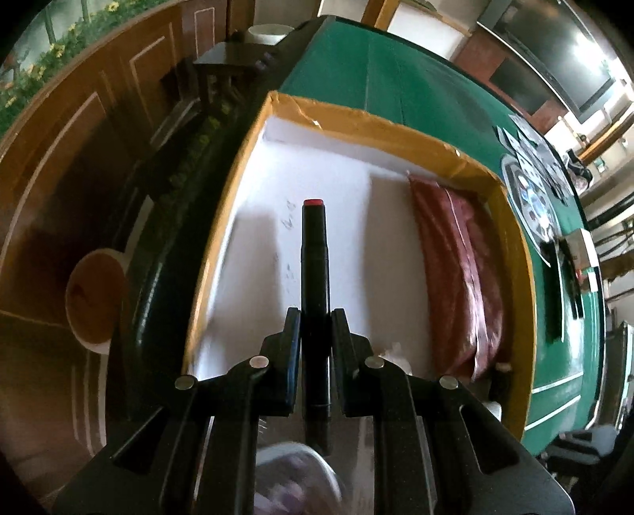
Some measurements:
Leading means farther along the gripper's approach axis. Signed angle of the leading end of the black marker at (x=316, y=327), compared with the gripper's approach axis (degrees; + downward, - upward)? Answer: -58
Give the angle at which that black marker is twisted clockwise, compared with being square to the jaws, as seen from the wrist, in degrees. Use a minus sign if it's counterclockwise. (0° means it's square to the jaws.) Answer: -1
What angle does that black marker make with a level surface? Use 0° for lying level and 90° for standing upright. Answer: 2 deg
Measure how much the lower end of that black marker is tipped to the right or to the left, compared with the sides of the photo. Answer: right by 1 deg
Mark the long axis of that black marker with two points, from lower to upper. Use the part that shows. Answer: (x=318, y=454) and (x=314, y=198)
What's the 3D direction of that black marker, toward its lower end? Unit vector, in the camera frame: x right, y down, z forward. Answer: [0.02, 0.95, -0.30]
